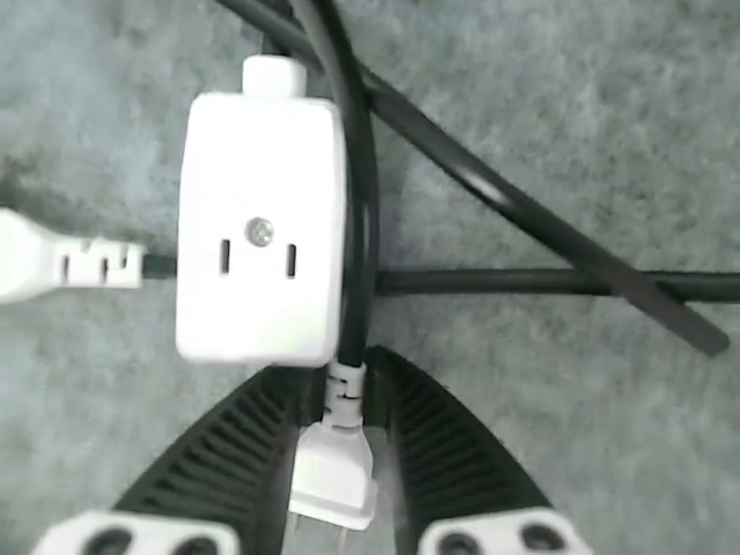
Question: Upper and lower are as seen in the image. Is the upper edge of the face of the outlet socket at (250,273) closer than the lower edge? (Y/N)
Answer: Y

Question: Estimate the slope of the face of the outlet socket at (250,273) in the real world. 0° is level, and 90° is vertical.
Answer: 7 degrees

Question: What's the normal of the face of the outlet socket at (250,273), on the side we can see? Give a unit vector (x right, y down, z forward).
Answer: x=-0.01, y=0.15, z=-0.99

